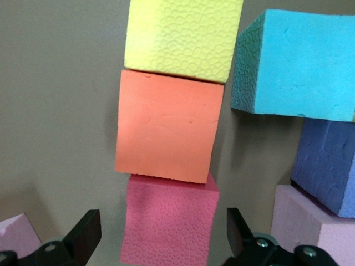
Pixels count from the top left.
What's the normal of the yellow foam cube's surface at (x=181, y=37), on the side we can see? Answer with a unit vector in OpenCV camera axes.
[0.01, 0.19, -0.98]

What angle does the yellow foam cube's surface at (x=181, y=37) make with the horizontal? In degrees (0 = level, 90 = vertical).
1 degree

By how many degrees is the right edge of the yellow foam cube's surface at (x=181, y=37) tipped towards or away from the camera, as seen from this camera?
2 degrees away from the camera

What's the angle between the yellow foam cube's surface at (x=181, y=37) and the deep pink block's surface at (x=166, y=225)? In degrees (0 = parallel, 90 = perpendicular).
2 degrees

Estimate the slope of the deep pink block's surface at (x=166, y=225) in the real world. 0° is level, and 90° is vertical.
1 degree

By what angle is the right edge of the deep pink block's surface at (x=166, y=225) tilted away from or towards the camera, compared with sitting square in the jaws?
1 degree towards the camera

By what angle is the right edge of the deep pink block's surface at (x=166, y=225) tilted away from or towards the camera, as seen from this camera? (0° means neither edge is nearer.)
4 degrees towards the camera

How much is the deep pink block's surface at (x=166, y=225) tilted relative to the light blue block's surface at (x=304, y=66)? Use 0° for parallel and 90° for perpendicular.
2 degrees

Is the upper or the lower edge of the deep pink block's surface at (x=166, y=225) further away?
the lower edge

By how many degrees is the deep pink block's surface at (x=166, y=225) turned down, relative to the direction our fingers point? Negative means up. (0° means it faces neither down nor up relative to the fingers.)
4

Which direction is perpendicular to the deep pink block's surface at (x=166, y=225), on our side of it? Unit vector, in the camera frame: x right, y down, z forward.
[-0.01, 0.17, -0.98]

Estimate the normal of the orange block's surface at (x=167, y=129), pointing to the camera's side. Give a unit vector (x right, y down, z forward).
[0.01, 0.20, -0.98]

